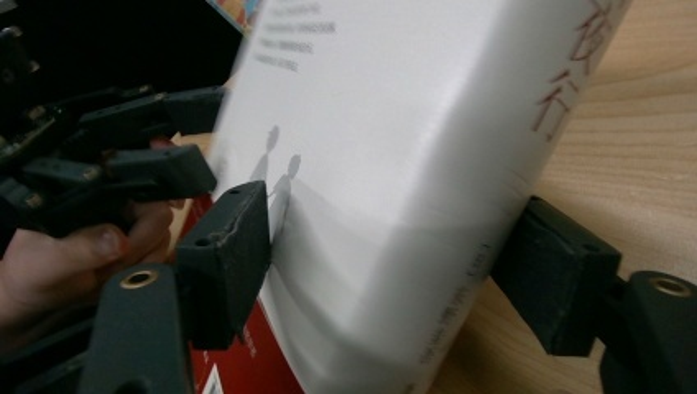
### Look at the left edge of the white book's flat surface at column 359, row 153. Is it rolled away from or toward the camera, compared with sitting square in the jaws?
away from the camera

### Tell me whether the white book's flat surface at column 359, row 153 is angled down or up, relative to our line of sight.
up

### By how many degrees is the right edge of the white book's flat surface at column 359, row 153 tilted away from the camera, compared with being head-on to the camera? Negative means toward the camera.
-51

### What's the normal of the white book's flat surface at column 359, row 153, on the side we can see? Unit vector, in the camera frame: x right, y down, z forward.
x=-0.77, y=-0.19, z=-0.61

